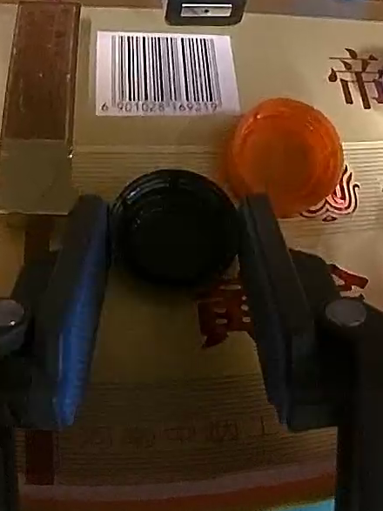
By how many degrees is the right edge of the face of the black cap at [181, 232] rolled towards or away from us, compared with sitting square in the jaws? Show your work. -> Normal (right, down, forward): (0.04, 0.09, -1.00)
Line between the fingertips: (1.00, 0.00, 0.04)
Result: 0 degrees
